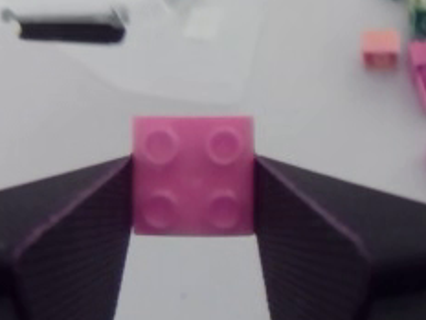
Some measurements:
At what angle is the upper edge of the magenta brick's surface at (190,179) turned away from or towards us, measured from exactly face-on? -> 3 deg towards
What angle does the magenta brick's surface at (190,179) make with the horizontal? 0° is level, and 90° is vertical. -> 30 deg
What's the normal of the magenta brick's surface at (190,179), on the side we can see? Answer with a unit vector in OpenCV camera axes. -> (0.02, 0.00, -1.00)
